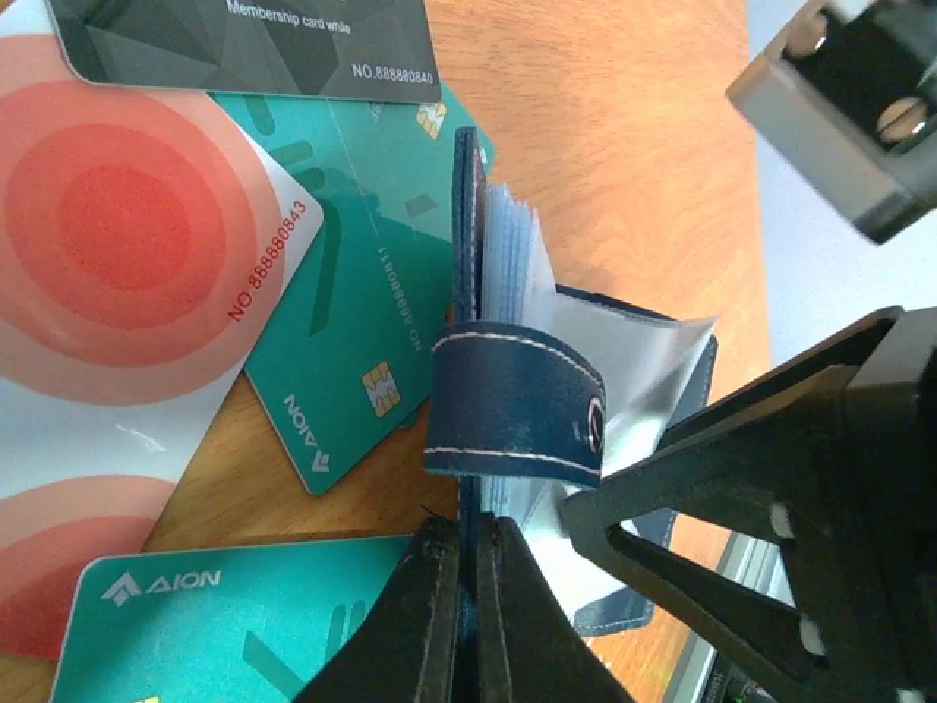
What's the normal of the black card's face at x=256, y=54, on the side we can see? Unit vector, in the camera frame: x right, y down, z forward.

x=0.79, y=-0.01, z=-0.61

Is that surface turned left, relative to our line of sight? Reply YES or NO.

NO

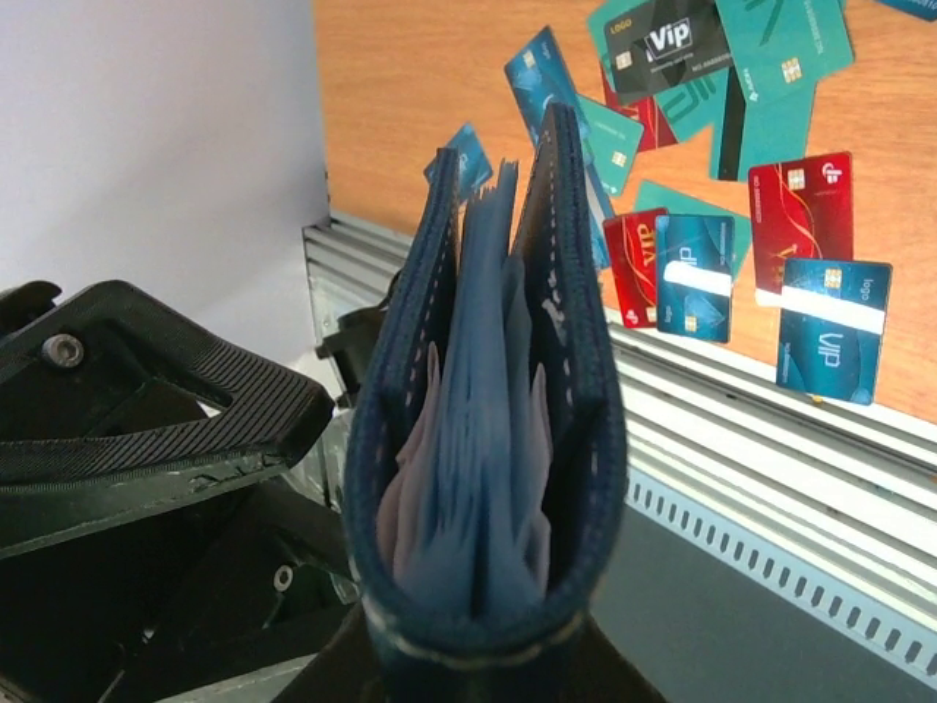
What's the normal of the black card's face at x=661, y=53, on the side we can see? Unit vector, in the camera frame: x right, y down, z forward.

x=-0.74, y=0.33, z=-0.58

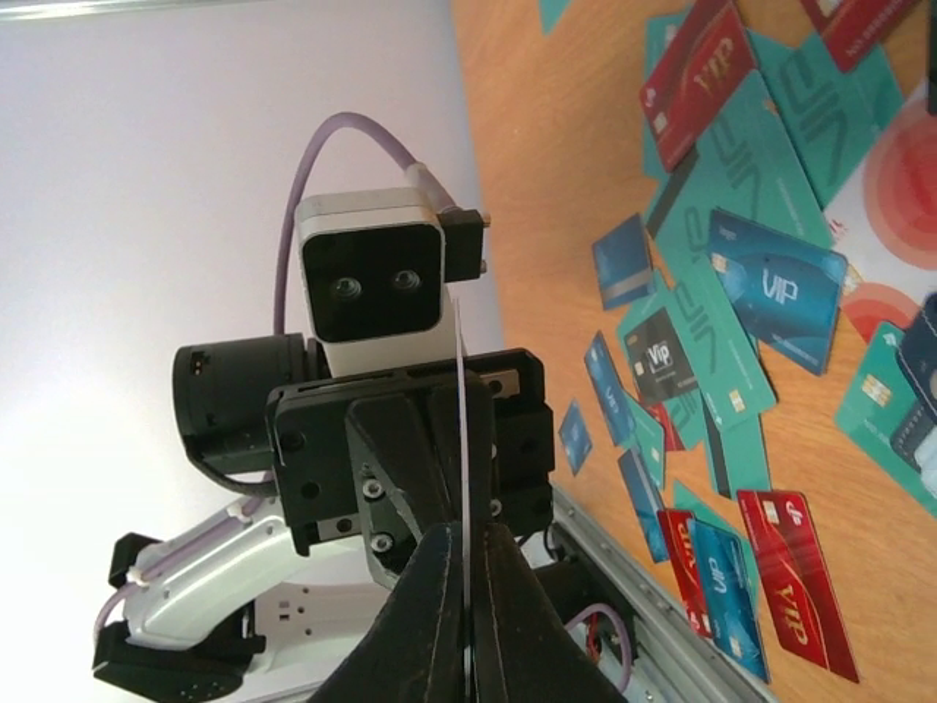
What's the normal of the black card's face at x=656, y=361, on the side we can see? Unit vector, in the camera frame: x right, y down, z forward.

x=-0.97, y=0.19, z=-0.15

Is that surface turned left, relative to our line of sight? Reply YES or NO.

YES

